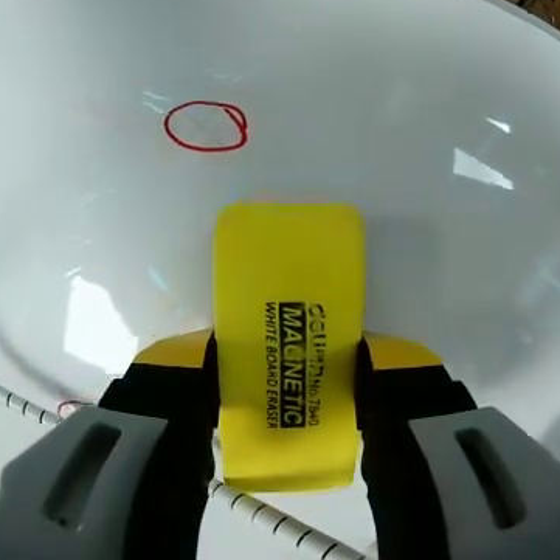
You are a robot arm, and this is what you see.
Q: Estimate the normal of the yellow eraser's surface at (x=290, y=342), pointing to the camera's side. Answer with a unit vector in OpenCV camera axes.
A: [0.02, 0.05, -1.00]
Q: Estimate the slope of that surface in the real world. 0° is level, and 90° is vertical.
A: 1 degree
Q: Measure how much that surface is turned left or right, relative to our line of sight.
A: right by 3 degrees
